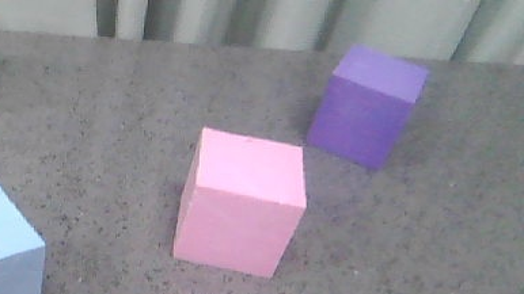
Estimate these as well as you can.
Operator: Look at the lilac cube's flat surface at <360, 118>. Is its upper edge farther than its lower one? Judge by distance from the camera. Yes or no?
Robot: no
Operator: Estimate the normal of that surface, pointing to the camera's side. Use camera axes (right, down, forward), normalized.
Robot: [-0.32, 0.44, -0.84]
